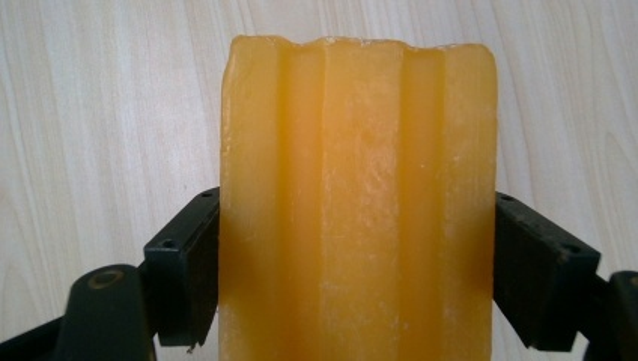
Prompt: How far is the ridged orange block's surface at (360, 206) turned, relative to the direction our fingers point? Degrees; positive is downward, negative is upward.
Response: -19

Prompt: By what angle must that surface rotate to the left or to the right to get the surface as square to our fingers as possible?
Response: turn it 2 degrees to the right

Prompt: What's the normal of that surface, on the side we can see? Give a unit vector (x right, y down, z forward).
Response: [-0.02, -0.02, -1.00]

